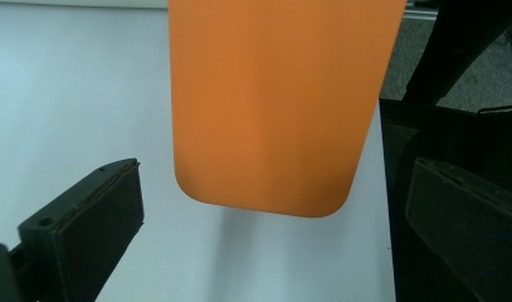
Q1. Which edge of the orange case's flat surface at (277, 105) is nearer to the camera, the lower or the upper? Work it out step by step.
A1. Normal (right, down, forward): x=-0.07, y=0.42, z=-0.90
Result: upper

